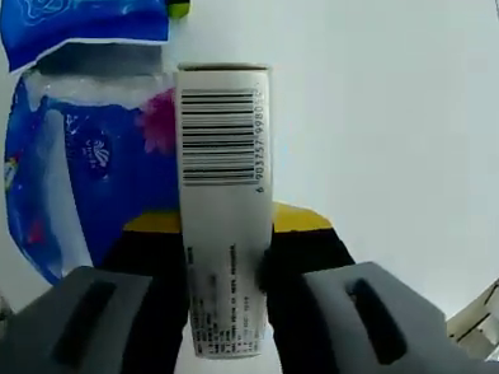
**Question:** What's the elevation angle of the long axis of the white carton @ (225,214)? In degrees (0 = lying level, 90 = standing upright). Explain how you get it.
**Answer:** Ends: upper (224,65); lower (227,358)
Axis, lower to upper (right, down, forward): [0.00, -0.95, -0.30]
Up: [0.12, 0.39, -0.91]
Result: 6°

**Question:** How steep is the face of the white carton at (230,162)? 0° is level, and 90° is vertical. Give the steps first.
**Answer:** Normal (right, down, forward): [0.16, 0.32, -0.93]
Up: [0.12, 0.39, -0.91]
Result: 5°

